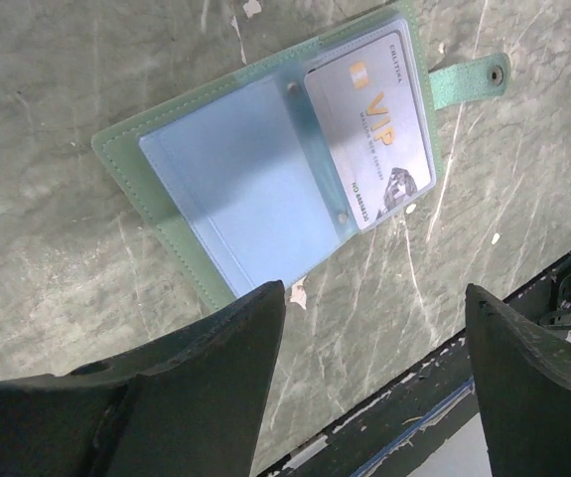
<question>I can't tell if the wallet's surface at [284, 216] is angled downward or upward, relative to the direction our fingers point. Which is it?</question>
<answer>Up</answer>
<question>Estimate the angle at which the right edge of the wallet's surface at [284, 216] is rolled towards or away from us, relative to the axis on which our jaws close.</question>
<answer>39° away</answer>
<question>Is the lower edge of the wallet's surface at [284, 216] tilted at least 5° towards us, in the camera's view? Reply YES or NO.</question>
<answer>NO</answer>
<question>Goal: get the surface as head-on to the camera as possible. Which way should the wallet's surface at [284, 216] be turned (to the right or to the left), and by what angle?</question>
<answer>Turn it 27° left</answer>
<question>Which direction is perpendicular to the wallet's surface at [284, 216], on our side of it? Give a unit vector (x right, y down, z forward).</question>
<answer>x=0.44, y=0.36, z=-0.82</answer>
